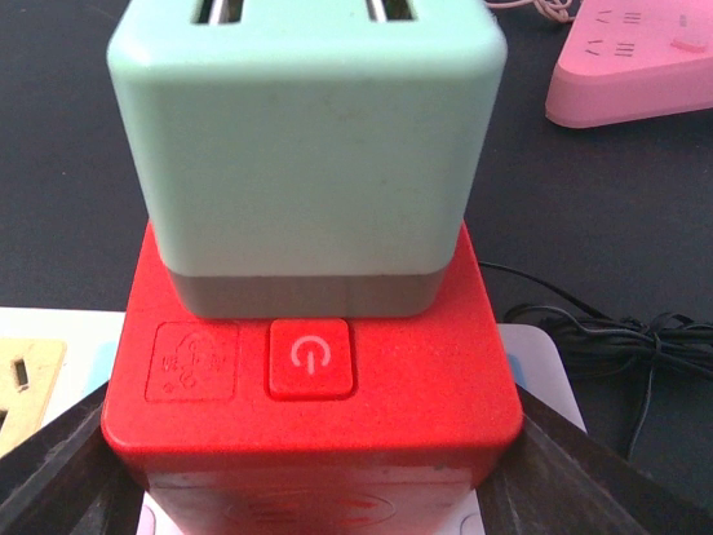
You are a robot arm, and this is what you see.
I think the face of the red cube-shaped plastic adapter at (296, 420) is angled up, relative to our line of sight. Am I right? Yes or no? Yes
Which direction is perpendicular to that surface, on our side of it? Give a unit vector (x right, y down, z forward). [0.07, -0.58, -0.81]
